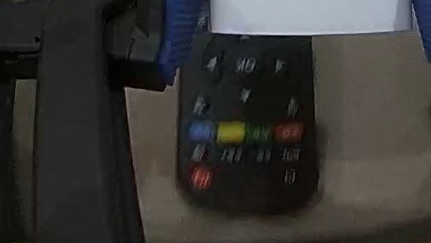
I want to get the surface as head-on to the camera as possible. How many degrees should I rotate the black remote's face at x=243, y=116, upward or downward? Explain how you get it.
Normal (right, down, forward): [-0.05, 0.10, -0.99]
Result: turn it upward by 5 degrees
